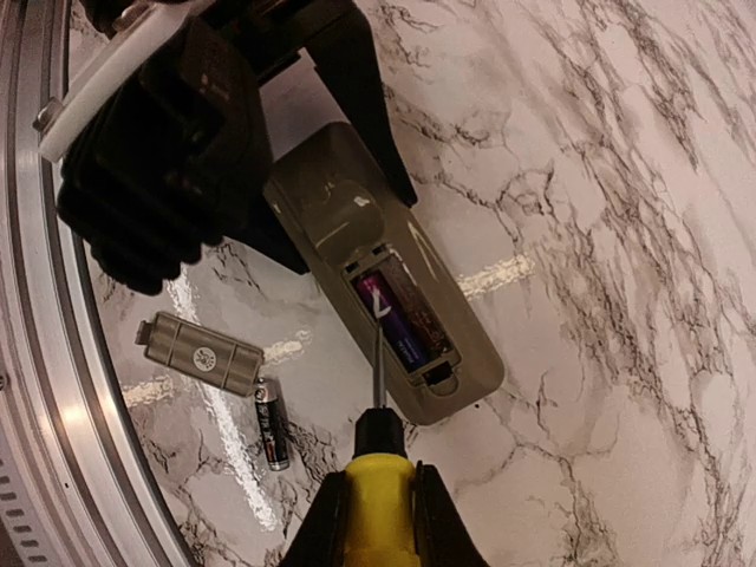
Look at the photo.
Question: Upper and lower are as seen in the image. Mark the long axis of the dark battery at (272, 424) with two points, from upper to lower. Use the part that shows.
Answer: (264, 377) and (281, 470)

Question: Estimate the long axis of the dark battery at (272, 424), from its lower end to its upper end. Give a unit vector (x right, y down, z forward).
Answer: x=-0.15, y=-0.98, z=0.09

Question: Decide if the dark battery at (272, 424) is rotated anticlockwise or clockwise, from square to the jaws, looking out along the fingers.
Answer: anticlockwise

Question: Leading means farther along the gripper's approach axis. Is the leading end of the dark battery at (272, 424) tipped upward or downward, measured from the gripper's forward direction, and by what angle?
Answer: 58 deg up

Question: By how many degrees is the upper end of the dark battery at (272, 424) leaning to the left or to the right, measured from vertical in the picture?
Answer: 11 deg left

